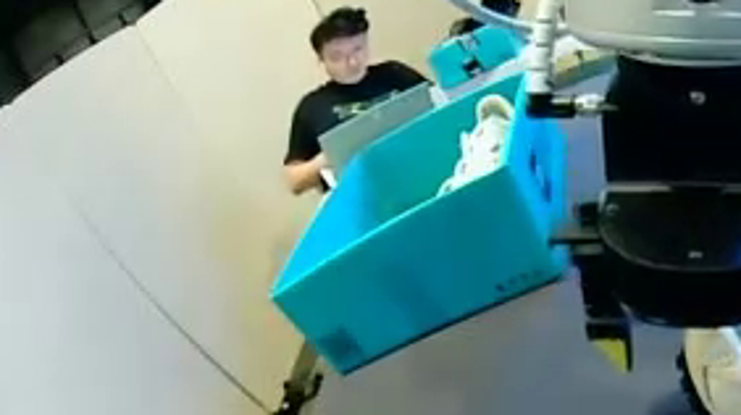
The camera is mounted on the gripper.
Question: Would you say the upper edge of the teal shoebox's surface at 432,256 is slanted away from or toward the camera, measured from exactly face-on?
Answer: toward

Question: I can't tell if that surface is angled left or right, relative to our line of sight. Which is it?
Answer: left

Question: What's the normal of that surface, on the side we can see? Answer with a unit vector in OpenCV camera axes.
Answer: x=-0.23, y=0.49, z=-0.84

